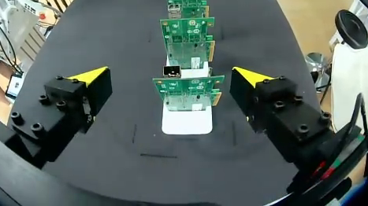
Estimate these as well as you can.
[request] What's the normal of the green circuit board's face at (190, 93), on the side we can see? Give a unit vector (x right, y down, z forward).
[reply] (-0.02, 0.96, -0.29)
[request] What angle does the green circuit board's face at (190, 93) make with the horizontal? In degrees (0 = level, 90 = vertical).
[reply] 89 degrees
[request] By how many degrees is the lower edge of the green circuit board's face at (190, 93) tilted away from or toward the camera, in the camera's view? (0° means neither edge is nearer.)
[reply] away from the camera by 69 degrees
